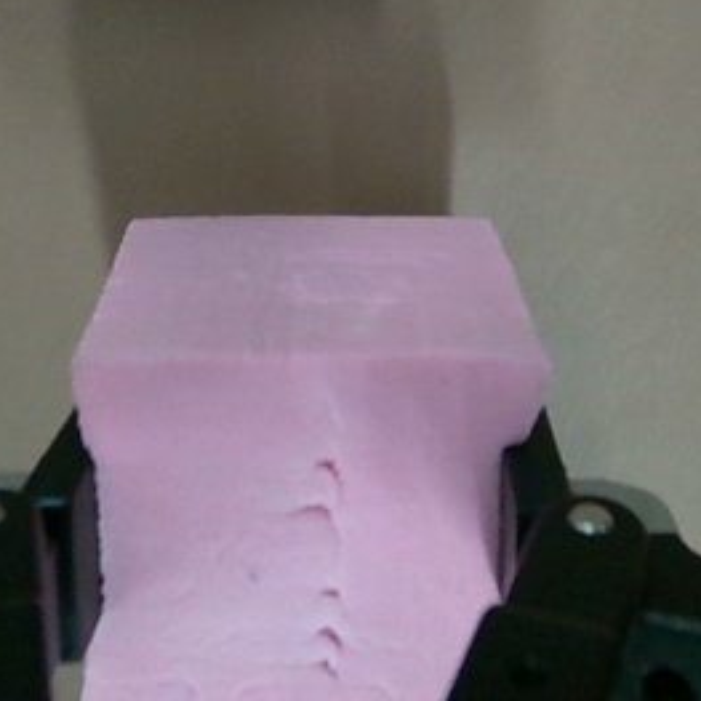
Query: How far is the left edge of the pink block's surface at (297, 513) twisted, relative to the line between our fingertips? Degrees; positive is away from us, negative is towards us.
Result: -4
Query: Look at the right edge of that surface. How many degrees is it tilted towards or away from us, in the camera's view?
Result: 0 degrees
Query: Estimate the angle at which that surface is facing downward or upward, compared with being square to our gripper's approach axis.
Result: down by 4 degrees
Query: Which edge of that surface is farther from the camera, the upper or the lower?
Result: lower
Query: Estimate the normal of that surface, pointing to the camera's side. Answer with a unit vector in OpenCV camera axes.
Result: [0.04, 0.40, -0.91]
